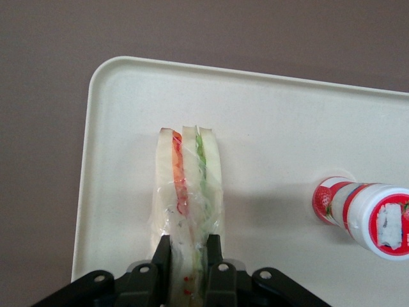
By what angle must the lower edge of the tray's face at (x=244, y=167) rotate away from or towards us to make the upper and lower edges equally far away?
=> Turn it towards us by 4°.
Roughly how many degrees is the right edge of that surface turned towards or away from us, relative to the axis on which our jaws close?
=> Away by 3°.
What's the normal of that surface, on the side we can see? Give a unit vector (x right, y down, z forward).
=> (0.05, 0.02, -1.00)
